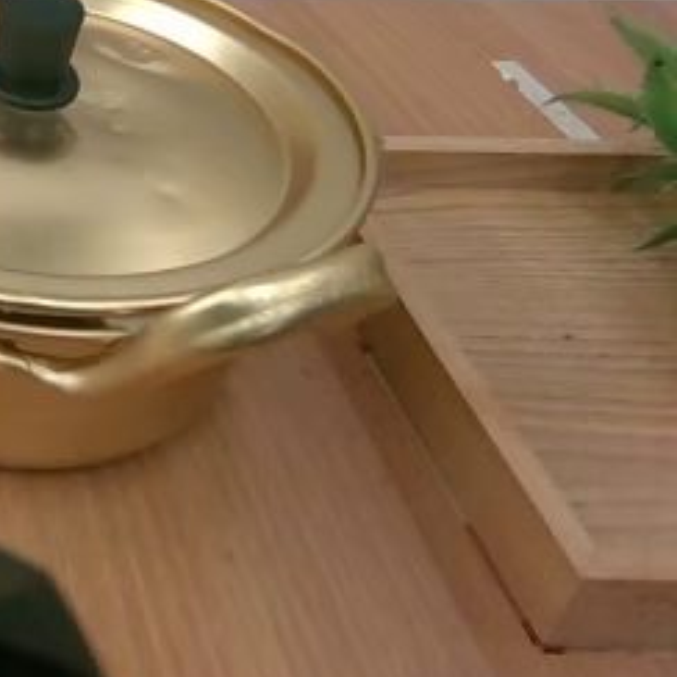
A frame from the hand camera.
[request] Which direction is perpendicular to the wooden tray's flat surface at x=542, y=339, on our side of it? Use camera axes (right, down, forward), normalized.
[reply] (0.28, -0.71, -0.64)
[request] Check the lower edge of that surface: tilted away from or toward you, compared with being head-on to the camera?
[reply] toward
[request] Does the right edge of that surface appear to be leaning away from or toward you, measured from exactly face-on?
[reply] away
